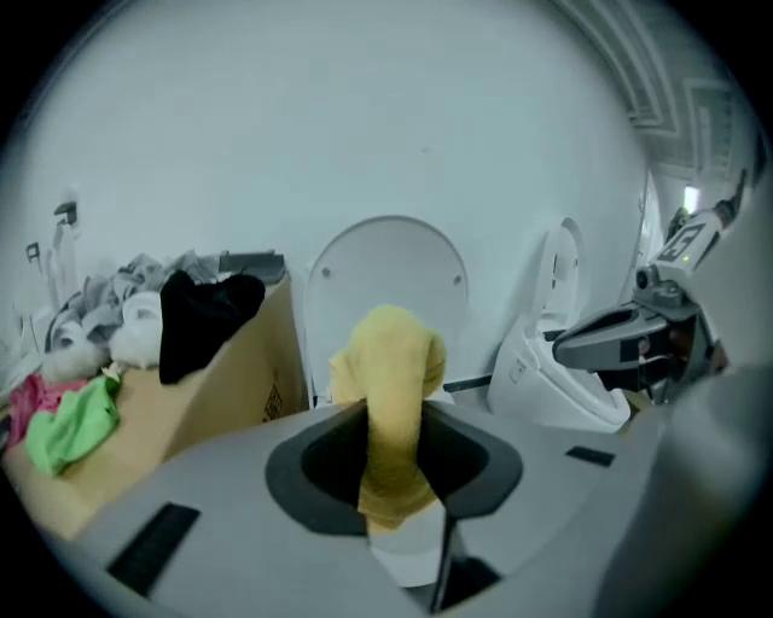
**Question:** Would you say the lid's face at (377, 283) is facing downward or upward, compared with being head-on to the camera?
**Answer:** down

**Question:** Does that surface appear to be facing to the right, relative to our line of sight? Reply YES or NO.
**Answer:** YES

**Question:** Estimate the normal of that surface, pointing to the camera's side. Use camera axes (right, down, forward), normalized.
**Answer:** [0.21, 0.34, -0.92]

